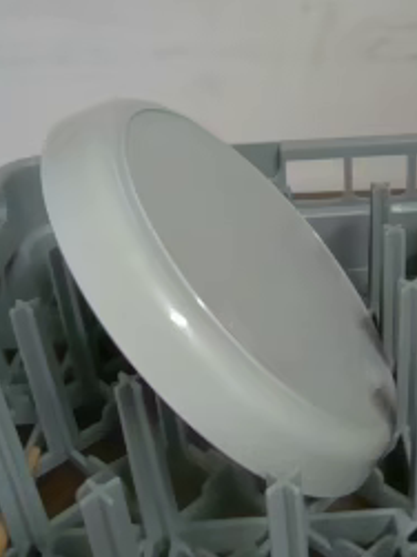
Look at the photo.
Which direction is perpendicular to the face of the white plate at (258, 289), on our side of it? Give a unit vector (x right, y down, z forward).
(0.71, -0.56, -0.42)
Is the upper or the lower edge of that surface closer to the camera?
The lower edge
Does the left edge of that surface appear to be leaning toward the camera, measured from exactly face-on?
Yes
